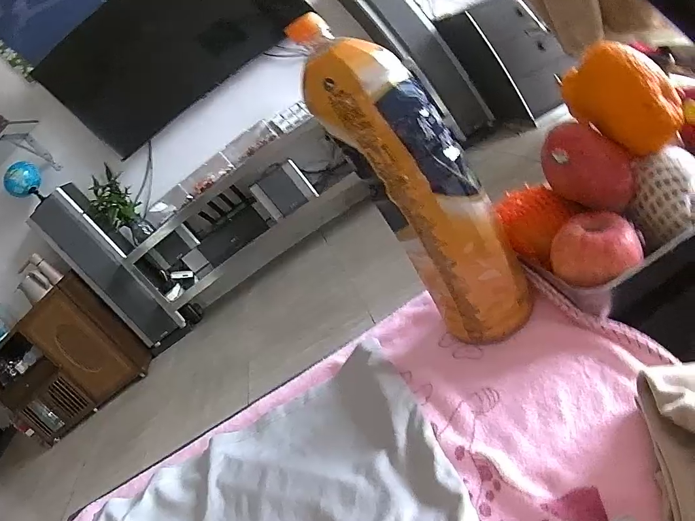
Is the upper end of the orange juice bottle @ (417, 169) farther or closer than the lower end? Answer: closer
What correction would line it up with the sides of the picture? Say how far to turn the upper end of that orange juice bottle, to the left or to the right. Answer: turn it 32 degrees to the right
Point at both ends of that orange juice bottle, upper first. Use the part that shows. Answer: (302, 19) and (502, 339)
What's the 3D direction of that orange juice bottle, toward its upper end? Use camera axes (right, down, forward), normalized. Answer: x=-0.52, y=-0.80, z=-0.30
